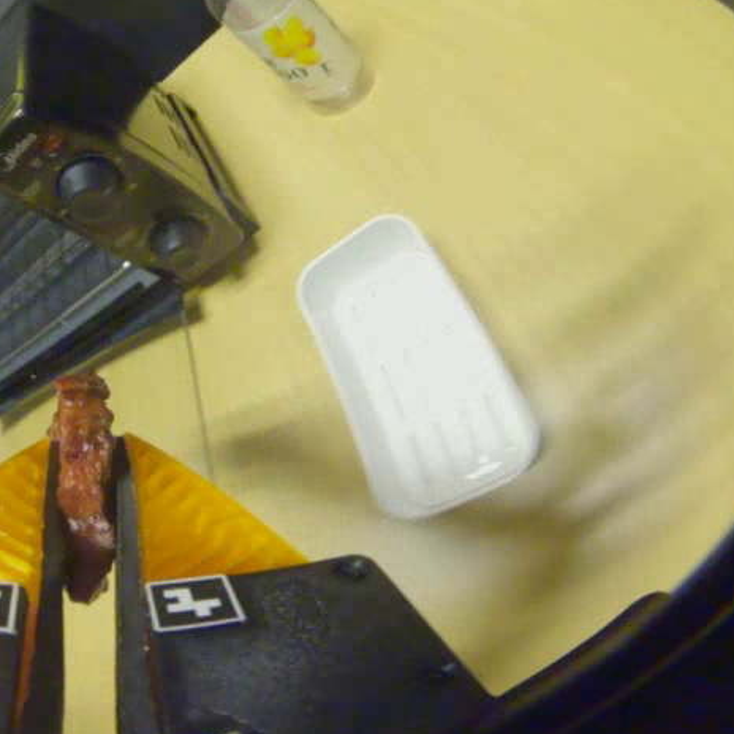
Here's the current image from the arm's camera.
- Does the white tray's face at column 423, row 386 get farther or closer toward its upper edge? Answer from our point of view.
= farther
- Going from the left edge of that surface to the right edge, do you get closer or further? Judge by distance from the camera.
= closer
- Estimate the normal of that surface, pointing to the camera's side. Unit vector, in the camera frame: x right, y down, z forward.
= (-0.38, -0.18, -0.91)
